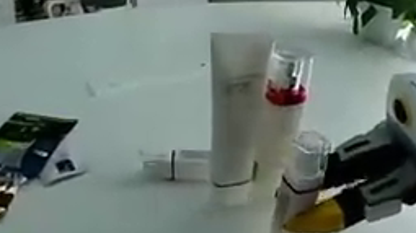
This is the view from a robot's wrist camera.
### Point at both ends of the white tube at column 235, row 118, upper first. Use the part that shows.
column 243, row 33 and column 227, row 203

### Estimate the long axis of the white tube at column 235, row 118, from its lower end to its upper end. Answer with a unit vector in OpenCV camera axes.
[0.05, -0.88, -0.48]

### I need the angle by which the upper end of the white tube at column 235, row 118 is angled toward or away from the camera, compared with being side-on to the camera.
Toward by 31 degrees.

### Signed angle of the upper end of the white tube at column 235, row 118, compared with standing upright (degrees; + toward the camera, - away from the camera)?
-1

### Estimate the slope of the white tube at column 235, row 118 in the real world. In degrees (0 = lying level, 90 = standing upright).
88 degrees.

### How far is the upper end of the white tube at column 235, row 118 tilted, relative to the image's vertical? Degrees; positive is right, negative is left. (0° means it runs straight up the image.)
5

